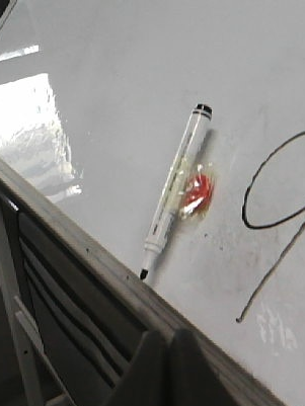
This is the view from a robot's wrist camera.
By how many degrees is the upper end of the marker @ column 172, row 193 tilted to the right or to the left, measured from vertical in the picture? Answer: right by 20 degrees
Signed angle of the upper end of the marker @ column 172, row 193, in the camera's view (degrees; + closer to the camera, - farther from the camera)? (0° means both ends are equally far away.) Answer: -12
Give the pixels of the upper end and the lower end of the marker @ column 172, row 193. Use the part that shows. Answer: column 204, row 104 and column 141, row 279
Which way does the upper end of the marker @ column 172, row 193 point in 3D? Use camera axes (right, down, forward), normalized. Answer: [0.34, -0.93, 0.17]
